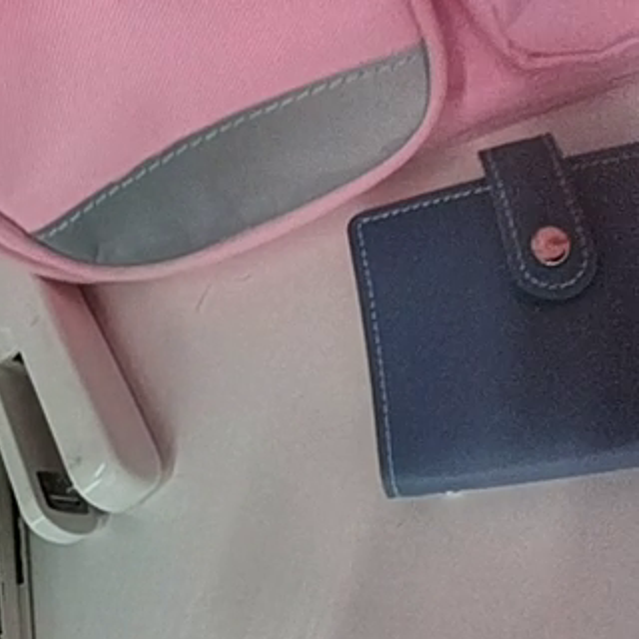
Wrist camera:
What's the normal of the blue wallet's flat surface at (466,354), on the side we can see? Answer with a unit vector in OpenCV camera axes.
[-0.39, -0.30, -0.87]
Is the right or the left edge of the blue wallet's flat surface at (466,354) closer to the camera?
right
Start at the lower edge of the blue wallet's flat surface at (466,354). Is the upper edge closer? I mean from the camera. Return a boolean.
false
